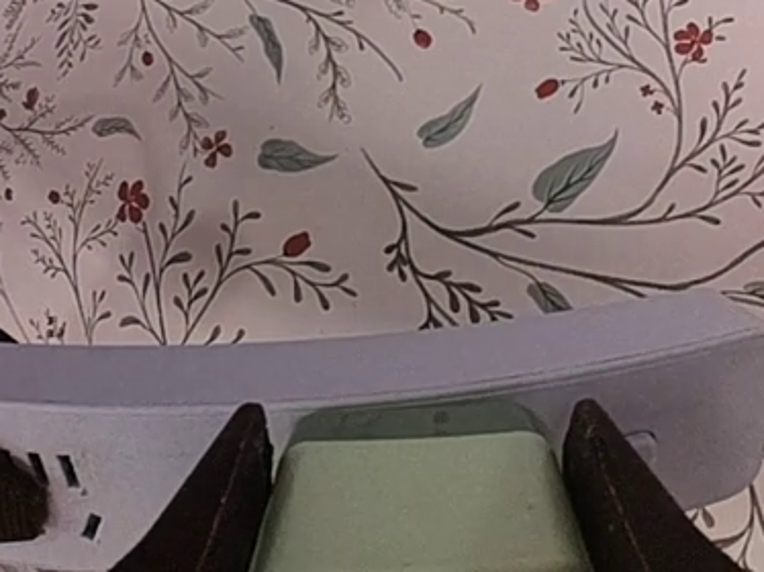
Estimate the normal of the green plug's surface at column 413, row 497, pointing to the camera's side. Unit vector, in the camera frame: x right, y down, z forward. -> x=-0.06, y=-0.93, z=-0.37
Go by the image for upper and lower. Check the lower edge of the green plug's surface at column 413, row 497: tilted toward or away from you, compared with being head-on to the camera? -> toward me
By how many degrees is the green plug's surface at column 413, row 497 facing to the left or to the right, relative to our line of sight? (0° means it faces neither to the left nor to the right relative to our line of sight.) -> to the left by 5°
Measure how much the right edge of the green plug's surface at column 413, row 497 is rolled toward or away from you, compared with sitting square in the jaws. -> toward me by 2°
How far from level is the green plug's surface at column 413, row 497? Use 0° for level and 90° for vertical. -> 64°
